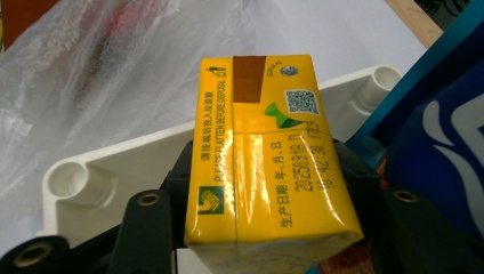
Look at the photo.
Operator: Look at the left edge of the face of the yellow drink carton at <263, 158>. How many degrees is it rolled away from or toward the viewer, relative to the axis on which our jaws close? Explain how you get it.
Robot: Normal (right, down, forward): [-0.09, -0.49, -0.87]
Line between the fingertips: [1.00, 0.01, 0.01]
Result: Away from the viewer by 5°
